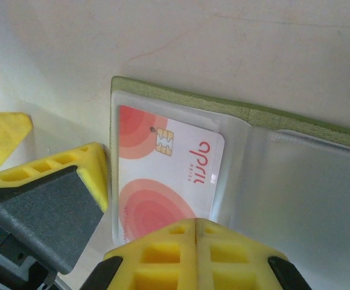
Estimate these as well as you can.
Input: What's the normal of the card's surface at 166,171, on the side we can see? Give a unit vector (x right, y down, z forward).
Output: [-0.57, 0.25, -0.78]
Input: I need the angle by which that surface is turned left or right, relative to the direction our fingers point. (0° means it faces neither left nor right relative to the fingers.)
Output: 31° left.
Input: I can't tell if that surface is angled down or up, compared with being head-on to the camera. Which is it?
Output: Down.
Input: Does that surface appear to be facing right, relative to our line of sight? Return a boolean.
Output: False
